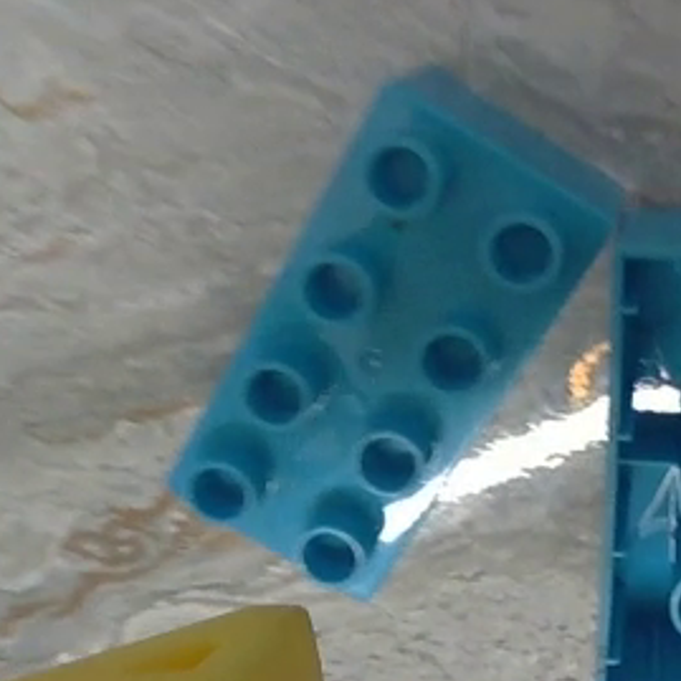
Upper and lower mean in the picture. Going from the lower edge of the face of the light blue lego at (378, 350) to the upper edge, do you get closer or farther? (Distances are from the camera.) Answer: closer
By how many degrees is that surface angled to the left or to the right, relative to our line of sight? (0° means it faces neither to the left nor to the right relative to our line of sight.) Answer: 18 degrees to the left
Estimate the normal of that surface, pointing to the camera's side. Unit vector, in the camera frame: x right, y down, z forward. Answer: [-0.33, 0.36, -0.87]
